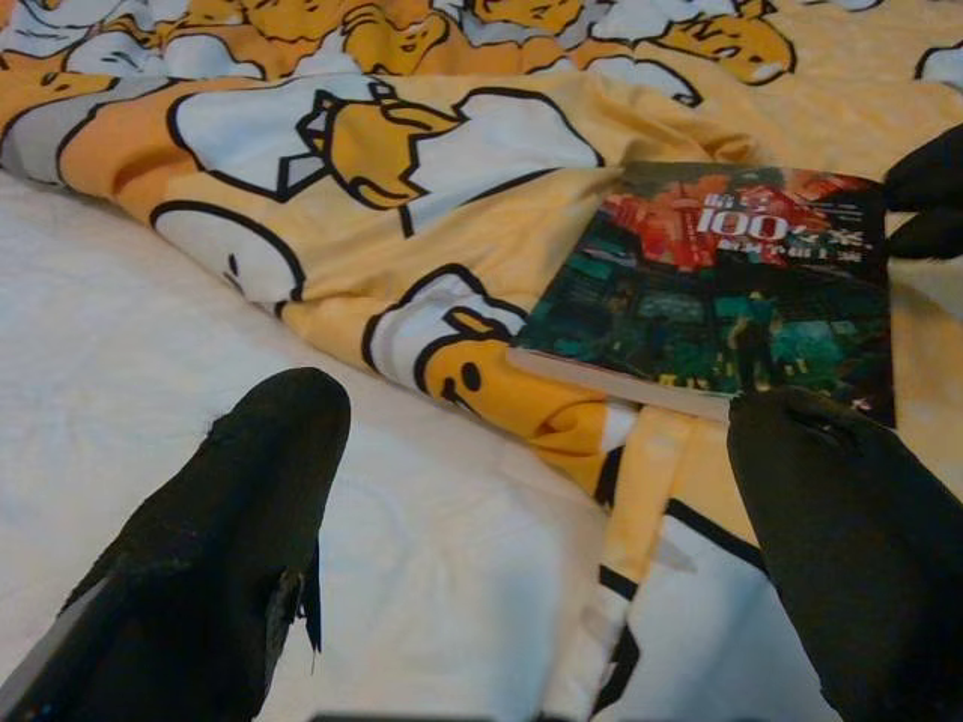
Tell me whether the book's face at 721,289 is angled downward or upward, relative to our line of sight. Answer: up
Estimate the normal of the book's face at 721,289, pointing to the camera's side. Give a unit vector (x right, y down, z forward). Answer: x=-0.10, y=-0.74, z=-0.66
